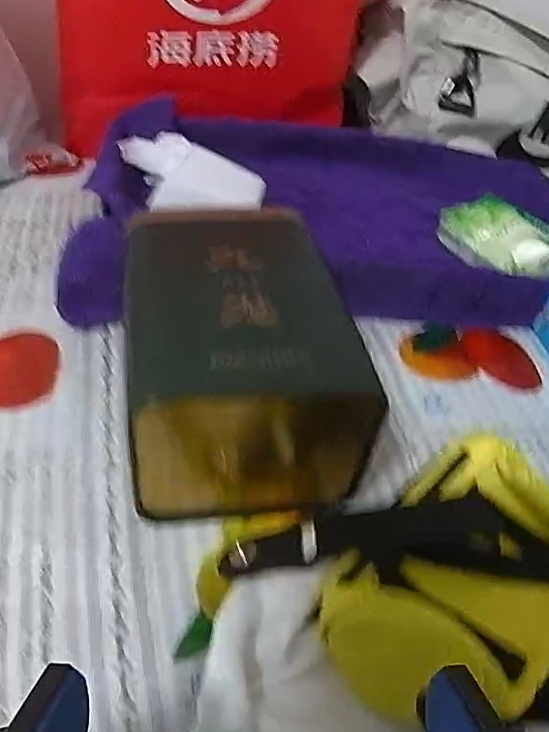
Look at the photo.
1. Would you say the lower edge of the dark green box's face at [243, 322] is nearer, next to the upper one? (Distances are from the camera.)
yes
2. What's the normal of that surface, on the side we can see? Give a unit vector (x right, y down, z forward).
x=0.11, y=-0.74, z=-0.67
